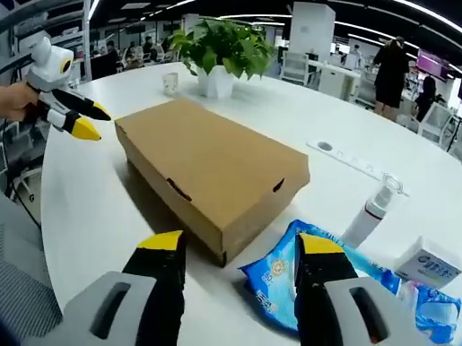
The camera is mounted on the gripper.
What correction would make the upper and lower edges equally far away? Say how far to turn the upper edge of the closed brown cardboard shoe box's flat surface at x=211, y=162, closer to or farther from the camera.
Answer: turn it closer to the camera by 52 degrees
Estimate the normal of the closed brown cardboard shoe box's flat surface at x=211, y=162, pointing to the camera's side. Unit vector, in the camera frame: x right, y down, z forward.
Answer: [0.03, -0.75, -0.66]
